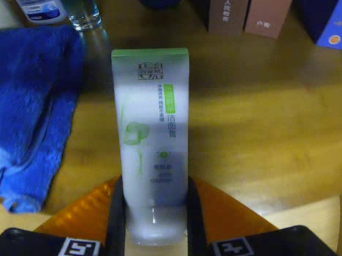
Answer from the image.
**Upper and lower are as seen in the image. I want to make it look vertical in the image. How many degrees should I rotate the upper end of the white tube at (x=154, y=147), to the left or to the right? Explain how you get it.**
Ends: upper (x=149, y=48); lower (x=159, y=244)
Result: Turn it right by 3 degrees.

